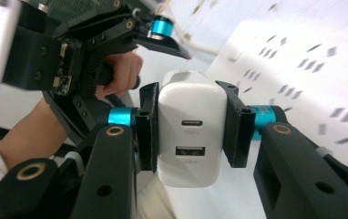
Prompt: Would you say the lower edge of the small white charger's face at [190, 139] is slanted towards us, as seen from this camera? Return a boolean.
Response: false

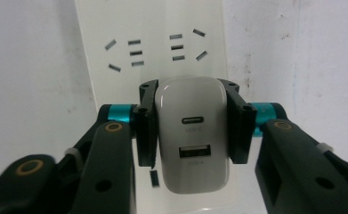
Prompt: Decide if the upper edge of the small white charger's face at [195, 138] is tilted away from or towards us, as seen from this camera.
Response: towards

